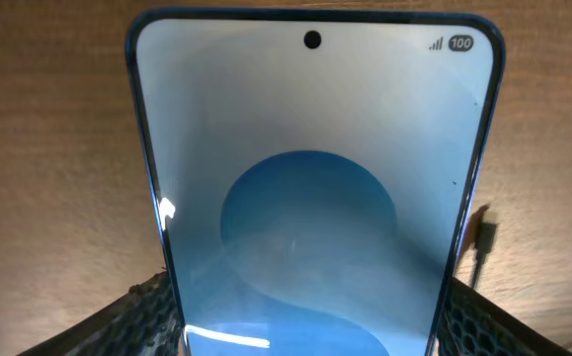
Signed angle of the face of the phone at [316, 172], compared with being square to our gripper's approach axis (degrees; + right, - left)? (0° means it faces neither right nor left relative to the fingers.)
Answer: -1
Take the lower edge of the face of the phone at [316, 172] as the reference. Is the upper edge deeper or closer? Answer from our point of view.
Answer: Closer.
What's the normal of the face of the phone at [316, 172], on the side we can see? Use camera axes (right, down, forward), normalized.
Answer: [-0.10, 0.38, -0.92]
